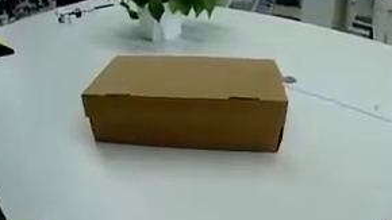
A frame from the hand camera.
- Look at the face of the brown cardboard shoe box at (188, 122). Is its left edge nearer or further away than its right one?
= Further away
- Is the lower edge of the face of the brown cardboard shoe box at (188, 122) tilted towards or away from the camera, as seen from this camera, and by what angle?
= Away by 37 degrees
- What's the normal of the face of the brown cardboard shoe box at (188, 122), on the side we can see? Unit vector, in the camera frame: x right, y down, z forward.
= [-0.12, 0.56, -0.82]
